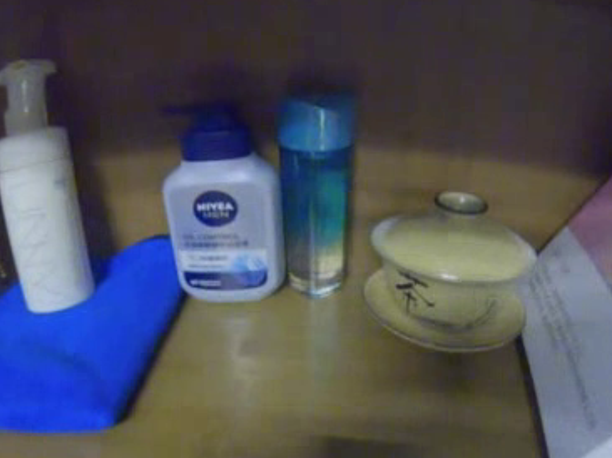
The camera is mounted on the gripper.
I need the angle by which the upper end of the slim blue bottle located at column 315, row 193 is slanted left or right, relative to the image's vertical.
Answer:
Right by 1°.
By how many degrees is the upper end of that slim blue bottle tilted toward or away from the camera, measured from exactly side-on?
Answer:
Toward by 27°.
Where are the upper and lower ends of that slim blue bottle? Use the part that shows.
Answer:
column 317, row 93 and column 313, row 295
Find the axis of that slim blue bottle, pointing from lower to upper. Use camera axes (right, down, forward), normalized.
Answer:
[0.00, -0.86, -0.50]
